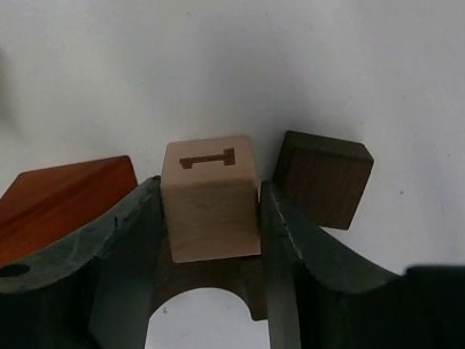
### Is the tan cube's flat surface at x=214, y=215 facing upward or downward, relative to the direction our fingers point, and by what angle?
28° upward

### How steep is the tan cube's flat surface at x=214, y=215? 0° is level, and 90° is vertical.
3°

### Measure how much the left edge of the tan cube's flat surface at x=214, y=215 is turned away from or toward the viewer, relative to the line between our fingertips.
1° toward the viewer

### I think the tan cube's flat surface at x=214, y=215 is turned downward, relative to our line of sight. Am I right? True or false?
true

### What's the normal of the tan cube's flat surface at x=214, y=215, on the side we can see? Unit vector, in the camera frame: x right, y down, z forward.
(0.02, 0.46, -0.89)

